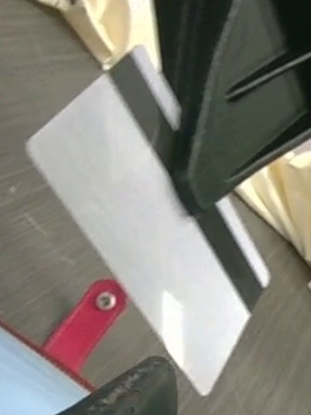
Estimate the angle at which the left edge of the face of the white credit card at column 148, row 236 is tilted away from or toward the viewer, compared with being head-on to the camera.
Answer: toward by 48 degrees
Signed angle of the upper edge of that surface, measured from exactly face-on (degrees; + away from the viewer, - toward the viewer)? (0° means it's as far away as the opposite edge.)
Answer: 12
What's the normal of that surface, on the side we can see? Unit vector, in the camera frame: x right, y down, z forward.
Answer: (0.74, -0.17, -0.65)
